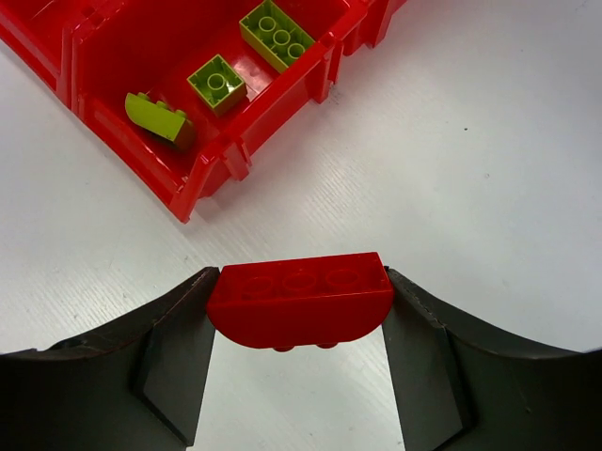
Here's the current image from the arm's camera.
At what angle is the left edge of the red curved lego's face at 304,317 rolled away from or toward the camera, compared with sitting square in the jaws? 0°
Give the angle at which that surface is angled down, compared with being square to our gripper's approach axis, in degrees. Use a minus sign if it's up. -22
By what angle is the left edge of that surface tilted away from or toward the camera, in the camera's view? 1° toward
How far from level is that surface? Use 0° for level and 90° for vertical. 36°
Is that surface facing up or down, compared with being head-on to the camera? down
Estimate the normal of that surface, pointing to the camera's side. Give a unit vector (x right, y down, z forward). x=0.00, y=0.46, z=-0.89
